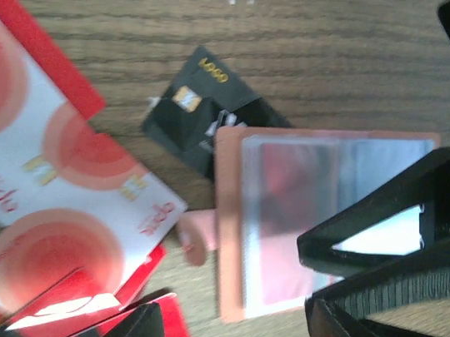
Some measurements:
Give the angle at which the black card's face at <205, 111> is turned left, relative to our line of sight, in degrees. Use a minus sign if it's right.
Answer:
-16
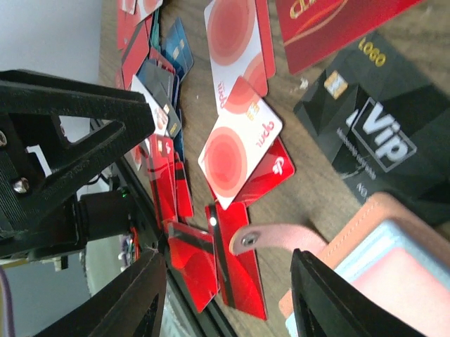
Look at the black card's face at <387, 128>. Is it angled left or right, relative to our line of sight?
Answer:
Left
